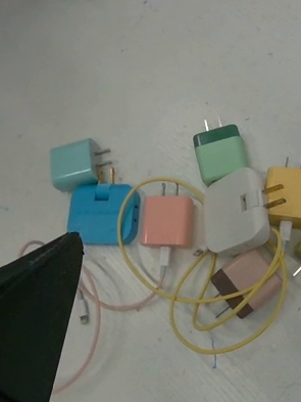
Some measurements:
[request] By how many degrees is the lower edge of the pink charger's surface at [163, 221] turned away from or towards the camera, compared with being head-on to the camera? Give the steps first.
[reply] Normal (right, down, forward): (-0.34, -0.25, -0.90)
Result: 13 degrees towards the camera.
